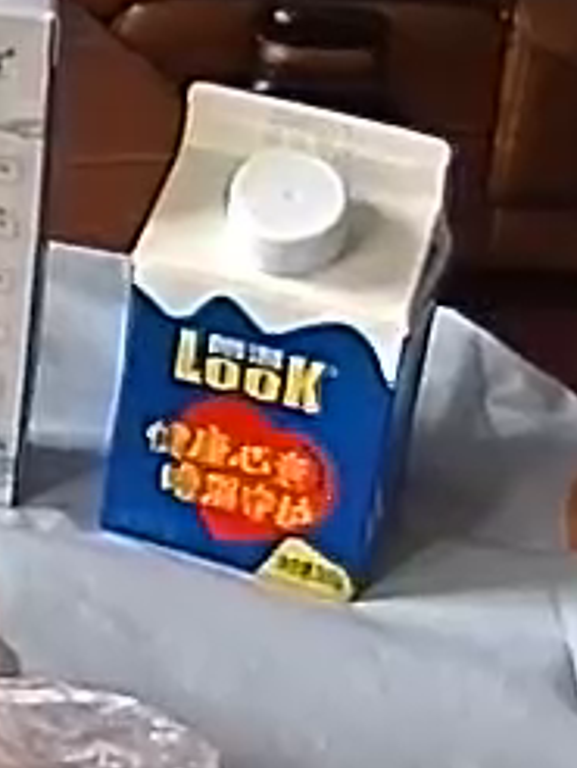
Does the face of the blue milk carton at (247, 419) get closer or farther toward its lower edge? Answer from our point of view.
Farther.
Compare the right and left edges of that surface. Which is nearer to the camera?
Right.
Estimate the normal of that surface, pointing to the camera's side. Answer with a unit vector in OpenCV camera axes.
(-0.23, 0.34, -0.91)
